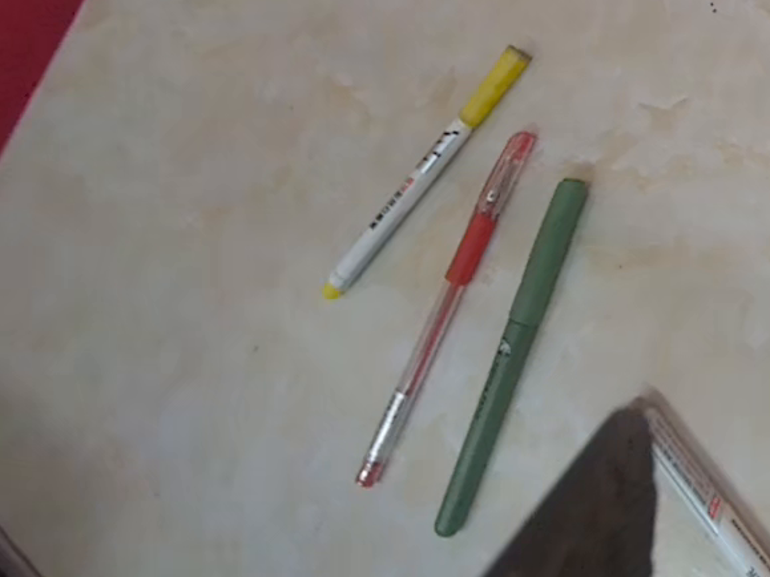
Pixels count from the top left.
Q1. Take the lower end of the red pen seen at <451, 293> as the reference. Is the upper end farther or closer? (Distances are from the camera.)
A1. Closer.

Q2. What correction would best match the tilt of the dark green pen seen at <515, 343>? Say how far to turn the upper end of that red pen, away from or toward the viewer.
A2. Turn it 3 degrees away from the viewer.

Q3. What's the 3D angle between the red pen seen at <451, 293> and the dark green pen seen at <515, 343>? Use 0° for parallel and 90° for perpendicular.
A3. 4 degrees.

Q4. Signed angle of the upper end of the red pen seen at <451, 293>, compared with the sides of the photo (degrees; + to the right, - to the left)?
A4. 24

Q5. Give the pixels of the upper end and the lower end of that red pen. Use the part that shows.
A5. <525, 129> and <363, 487>

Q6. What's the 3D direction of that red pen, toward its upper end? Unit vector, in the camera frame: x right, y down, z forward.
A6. (0.35, -0.89, -0.28)

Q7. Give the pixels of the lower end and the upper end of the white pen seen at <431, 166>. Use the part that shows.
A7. <325, 298> and <523, 50>

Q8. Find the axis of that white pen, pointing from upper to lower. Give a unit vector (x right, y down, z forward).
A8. (-0.52, 0.69, 0.50)

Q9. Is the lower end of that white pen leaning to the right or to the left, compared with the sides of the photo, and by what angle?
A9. 39 degrees left.

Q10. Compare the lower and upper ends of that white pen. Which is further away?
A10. Lower.

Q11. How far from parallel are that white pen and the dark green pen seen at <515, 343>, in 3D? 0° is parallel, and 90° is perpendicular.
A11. 24 degrees.

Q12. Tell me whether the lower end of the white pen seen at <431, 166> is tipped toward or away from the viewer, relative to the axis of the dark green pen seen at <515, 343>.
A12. Away.

